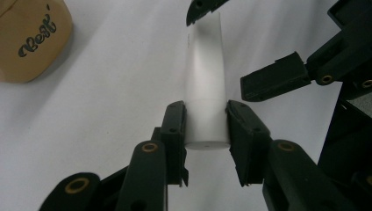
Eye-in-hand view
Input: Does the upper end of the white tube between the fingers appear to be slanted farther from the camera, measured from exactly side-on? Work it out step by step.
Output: Ends: upper column 203, row 13; lower column 208, row 149
Axis, lower to upper (right, down, forward): (0.01, -0.93, 0.37)
Result: yes
